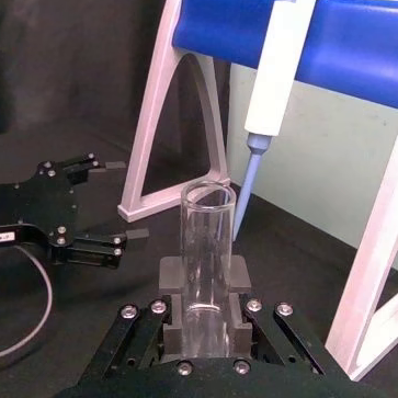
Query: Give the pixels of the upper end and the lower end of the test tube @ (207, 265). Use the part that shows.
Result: (210, 181) and (204, 358)
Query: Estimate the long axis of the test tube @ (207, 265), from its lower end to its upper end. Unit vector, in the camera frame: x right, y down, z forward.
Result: [0.03, -0.94, -0.35]
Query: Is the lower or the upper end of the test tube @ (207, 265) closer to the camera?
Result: The upper end
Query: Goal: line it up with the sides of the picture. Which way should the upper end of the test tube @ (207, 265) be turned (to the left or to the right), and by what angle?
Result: Turn it to the left by 2°
